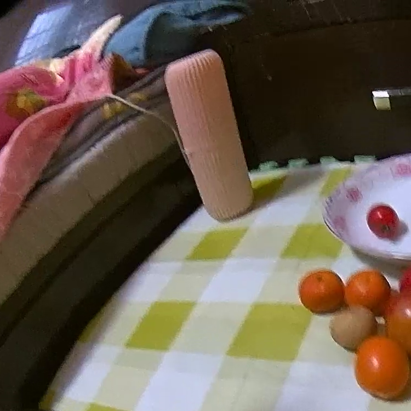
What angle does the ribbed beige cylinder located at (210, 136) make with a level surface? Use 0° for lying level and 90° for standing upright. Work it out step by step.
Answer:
Ends: lower (233, 217); upper (192, 54)
Axis, upper to lower (right, down, forward): (0.33, 0.86, 0.38)
Up: (-0.37, -0.85, -0.37)
Result: 87 degrees
